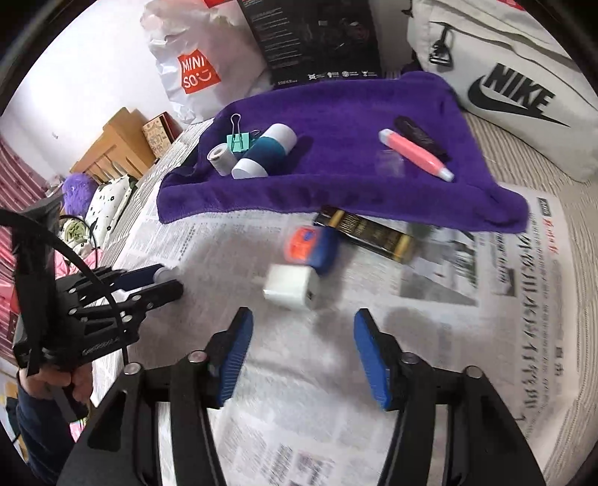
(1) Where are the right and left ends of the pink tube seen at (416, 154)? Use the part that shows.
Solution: (452, 180) and (379, 132)
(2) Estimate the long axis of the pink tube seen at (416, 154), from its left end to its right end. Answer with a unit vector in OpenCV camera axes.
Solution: (0.48, 0.66, -0.57)
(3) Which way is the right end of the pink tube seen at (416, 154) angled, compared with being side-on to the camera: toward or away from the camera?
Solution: toward the camera
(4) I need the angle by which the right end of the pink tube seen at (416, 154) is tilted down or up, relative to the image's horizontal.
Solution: down by 33 deg
